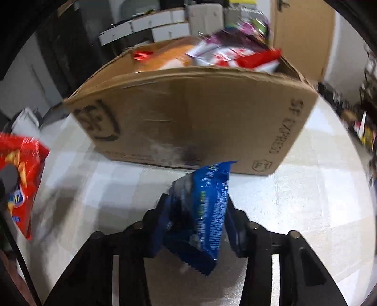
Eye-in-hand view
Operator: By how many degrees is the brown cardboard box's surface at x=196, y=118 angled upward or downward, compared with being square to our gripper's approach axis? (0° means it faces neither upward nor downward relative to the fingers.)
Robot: downward by 42 deg
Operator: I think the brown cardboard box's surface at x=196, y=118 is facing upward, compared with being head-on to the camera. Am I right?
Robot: no
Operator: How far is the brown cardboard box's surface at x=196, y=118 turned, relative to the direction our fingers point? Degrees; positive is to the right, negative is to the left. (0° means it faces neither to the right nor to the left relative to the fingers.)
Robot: -13
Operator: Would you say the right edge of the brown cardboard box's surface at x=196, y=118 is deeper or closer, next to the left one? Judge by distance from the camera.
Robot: closer
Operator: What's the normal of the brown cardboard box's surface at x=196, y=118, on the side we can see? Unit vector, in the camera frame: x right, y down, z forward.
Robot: x=-0.19, y=0.79, z=-0.58
